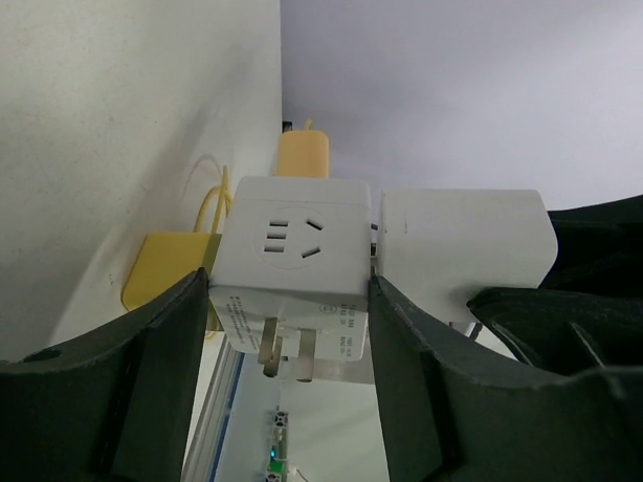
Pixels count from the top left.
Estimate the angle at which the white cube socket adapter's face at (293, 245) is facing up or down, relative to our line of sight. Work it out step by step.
Normal (right, down, forward): x=0.10, y=-0.56, z=-0.82
Result: 33 deg up
